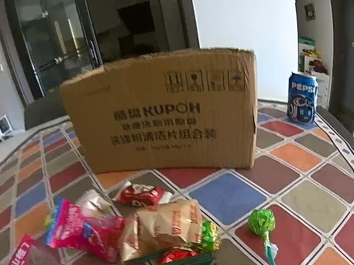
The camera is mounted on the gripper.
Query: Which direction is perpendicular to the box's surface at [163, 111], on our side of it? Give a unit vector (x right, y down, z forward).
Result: (-0.16, 0.45, -0.88)
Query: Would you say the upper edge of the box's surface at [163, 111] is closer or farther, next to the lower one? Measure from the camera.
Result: Closer
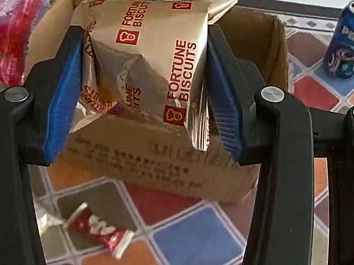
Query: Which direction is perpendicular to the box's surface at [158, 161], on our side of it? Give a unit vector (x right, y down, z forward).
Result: (-0.24, 0.85, -0.46)
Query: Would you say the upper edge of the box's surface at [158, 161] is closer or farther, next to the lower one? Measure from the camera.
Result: Closer
